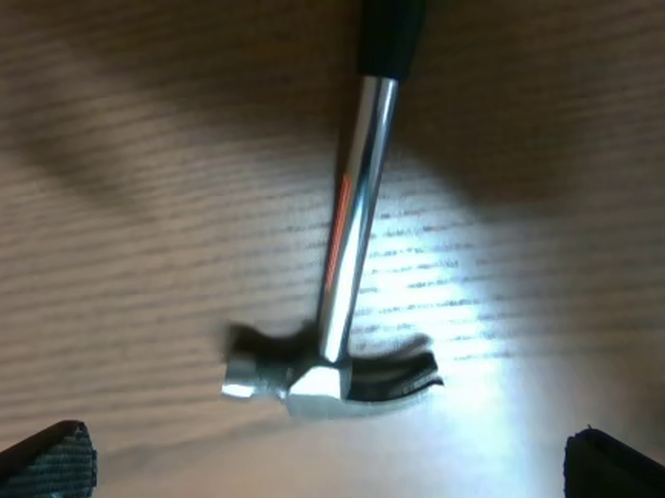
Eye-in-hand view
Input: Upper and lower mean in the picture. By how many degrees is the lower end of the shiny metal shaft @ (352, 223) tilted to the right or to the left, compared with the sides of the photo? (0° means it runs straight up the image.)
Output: 11° left
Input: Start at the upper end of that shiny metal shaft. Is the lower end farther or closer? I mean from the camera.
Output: Farther
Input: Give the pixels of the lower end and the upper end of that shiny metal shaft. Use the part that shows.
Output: (325, 361) and (381, 77)
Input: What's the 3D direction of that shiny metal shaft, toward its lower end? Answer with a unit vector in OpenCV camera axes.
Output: [-0.17, 0.92, 0.35]
